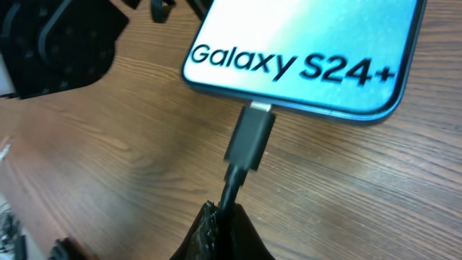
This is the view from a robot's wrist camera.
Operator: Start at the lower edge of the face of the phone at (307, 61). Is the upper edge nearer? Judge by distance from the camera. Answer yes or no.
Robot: No.
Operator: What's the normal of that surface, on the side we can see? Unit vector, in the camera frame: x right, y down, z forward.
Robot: (-0.38, -0.31, -0.87)
